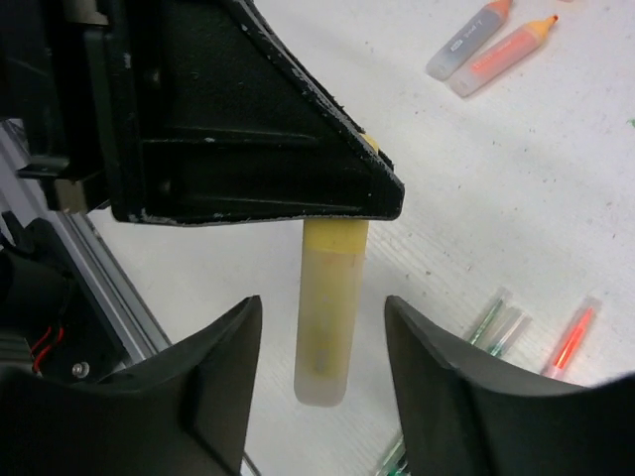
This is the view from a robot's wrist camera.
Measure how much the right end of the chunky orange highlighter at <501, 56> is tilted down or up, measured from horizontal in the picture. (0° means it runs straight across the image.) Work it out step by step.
Ends: right <558, 18>; left <452, 89>
Result: up by 34 deg
